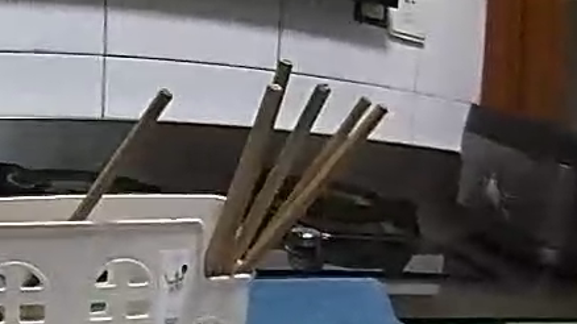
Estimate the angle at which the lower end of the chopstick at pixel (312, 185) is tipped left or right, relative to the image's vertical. 38 degrees left
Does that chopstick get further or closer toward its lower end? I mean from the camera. further
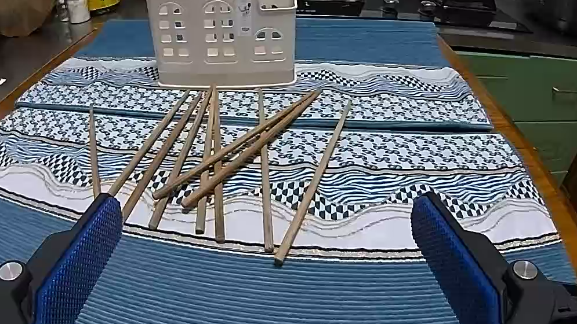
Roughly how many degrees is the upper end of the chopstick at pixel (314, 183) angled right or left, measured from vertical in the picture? 24 degrees right
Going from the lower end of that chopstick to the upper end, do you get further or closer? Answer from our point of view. further
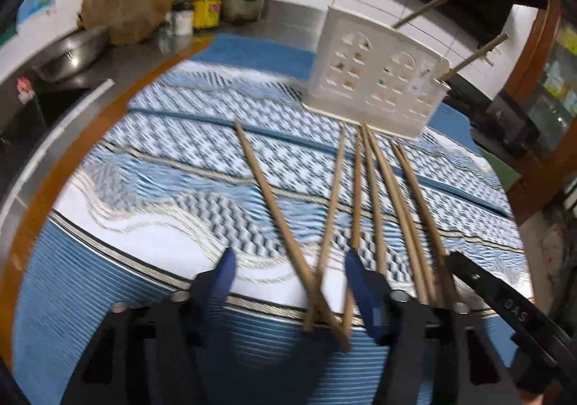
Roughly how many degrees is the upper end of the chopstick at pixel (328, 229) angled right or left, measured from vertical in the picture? 10 degrees right
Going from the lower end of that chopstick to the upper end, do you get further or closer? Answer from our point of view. further
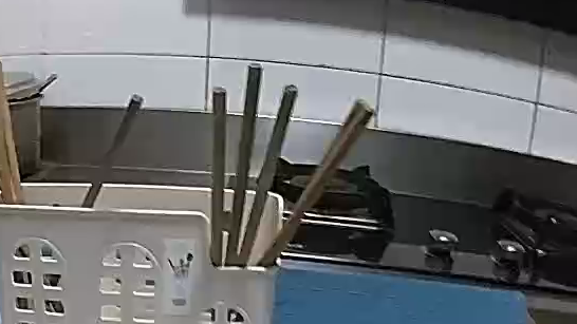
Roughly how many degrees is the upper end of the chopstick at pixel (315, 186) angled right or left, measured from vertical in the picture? 32 degrees right
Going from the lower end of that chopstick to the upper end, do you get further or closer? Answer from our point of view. closer
